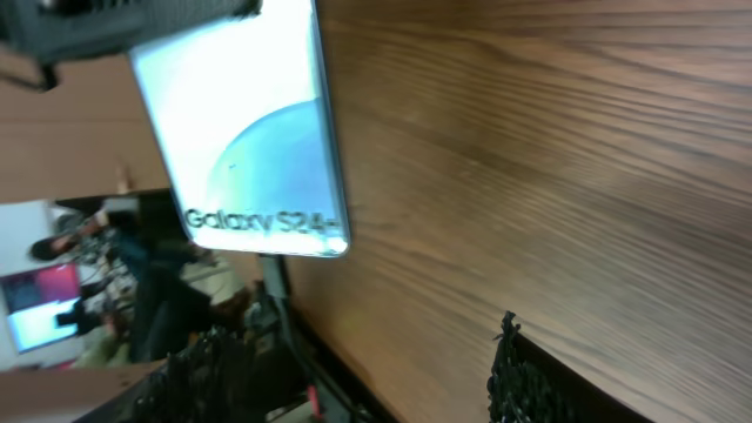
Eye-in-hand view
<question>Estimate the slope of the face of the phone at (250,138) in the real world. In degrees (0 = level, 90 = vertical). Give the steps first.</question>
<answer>Normal (right, down, forward): [-0.28, 0.42, -0.87]
Up: [-0.74, 0.17, -0.65]
Result: 33 degrees</answer>
